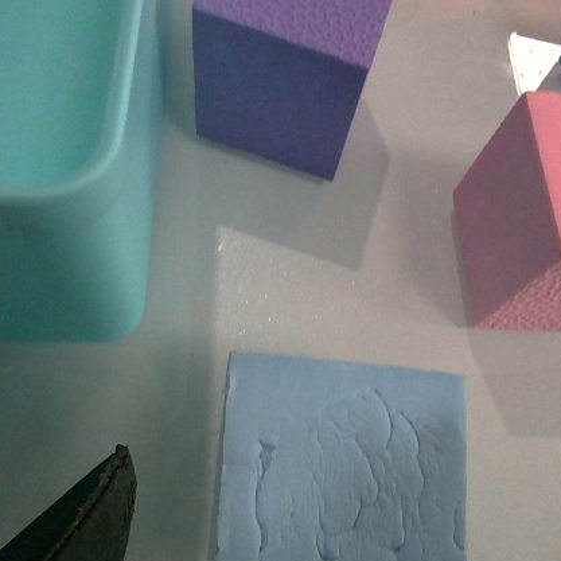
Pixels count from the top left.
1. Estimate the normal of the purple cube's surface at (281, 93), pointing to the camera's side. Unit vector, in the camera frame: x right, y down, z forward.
x=-0.27, y=0.87, z=-0.41
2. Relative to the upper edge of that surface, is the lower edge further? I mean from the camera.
Yes.
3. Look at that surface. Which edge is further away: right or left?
Left.
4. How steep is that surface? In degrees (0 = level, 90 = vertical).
88°.
